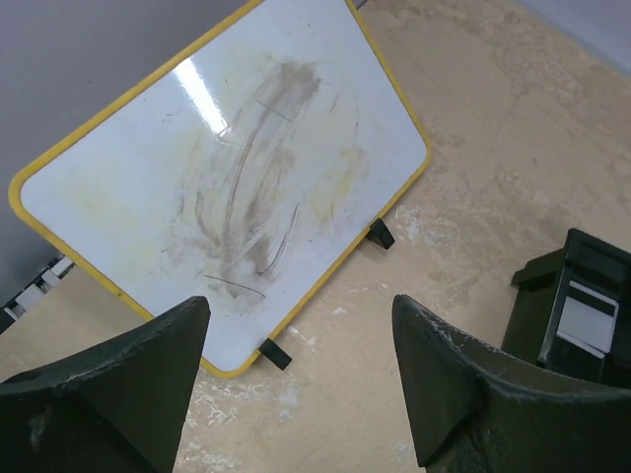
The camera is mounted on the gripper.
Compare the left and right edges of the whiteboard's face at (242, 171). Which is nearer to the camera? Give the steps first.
Normal (right, down, forward): x=0.50, y=0.12, z=-0.86
Result: left
